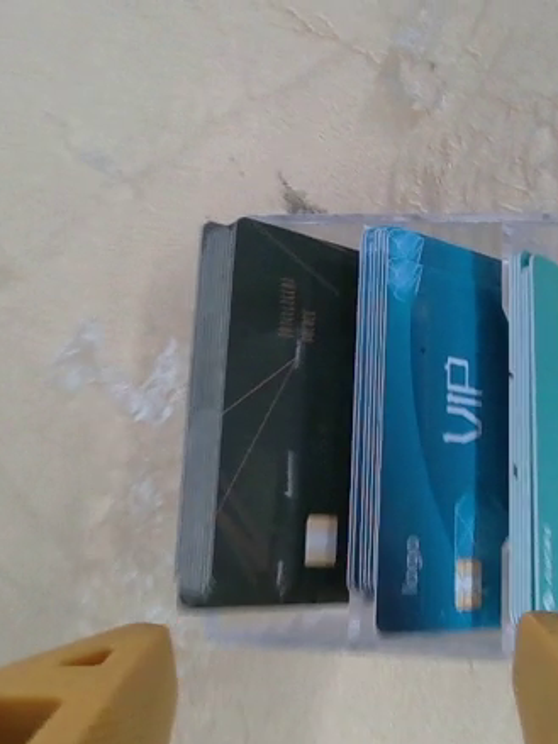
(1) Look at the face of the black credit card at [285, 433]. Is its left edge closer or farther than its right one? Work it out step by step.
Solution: Normal (right, down, forward): x=0.42, y=-0.17, z=-0.89
Result: closer
